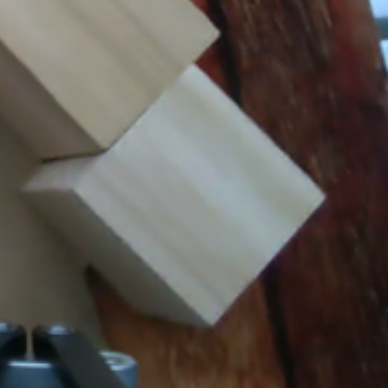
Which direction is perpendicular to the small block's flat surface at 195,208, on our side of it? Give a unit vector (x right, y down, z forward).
(0.41, -0.02, -0.91)
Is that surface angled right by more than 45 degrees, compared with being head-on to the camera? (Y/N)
N
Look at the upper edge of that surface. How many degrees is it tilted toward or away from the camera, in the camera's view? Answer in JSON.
{"direction": "away", "degrees": 1}
